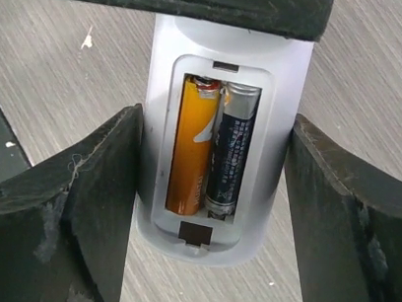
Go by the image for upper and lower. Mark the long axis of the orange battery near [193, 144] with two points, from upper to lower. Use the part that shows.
[203, 77] and [182, 215]

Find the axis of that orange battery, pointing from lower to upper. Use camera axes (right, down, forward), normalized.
[0.14, -0.89, -0.43]

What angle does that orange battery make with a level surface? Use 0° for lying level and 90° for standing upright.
21 degrees

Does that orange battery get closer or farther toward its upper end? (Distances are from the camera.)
Closer

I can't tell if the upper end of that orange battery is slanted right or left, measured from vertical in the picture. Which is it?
Right

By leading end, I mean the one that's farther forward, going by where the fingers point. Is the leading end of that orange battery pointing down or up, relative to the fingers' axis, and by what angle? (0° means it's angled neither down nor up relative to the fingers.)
54 degrees up

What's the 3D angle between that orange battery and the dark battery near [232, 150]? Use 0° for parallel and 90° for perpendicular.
2 degrees

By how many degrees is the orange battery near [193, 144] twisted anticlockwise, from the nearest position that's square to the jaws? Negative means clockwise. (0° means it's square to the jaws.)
-11

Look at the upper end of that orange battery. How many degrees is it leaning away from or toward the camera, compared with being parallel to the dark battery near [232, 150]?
1 degree away from the camera

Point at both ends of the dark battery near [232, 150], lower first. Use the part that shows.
[217, 219] and [246, 85]

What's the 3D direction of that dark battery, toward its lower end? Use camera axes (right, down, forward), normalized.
[-0.17, 0.88, 0.44]

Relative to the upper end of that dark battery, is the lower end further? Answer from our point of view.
Yes

